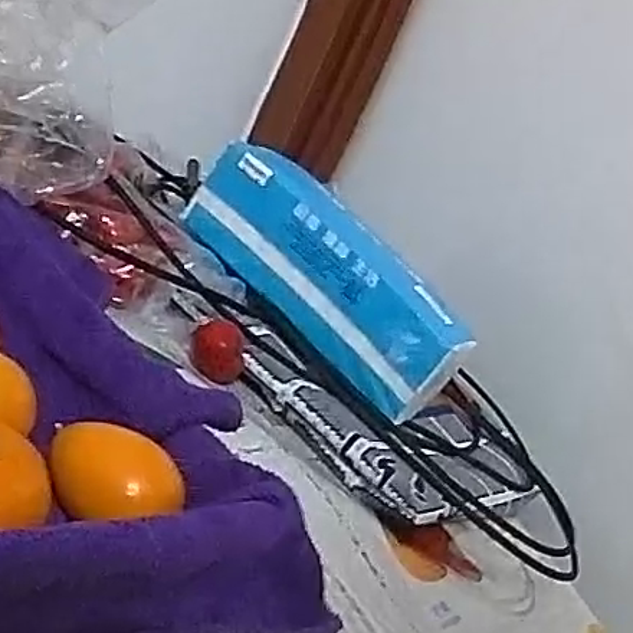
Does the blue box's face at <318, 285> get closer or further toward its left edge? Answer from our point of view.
Further
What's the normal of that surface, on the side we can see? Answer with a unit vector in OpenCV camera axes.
[-0.32, 0.03, -0.95]
